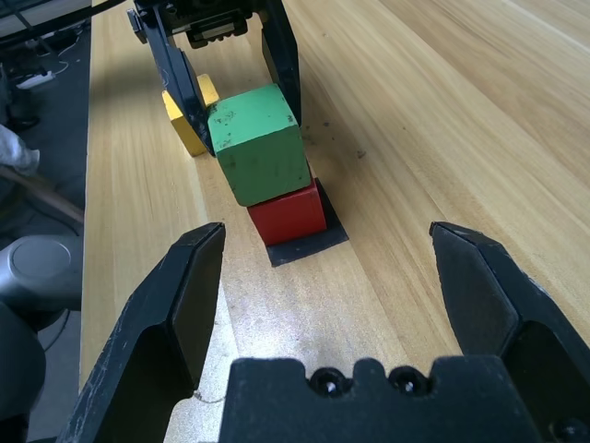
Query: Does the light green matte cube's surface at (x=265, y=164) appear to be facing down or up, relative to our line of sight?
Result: down
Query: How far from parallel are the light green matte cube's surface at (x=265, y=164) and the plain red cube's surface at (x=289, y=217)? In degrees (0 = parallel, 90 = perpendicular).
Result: 2 degrees
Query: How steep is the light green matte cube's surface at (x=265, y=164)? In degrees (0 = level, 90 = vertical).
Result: 84 degrees
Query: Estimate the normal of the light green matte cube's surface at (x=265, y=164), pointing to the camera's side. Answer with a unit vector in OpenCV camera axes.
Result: [0.23, 0.70, -0.67]
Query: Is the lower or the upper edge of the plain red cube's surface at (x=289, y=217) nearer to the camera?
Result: upper
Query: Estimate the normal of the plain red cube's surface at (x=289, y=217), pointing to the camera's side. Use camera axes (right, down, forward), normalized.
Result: [0.21, 0.73, -0.65]
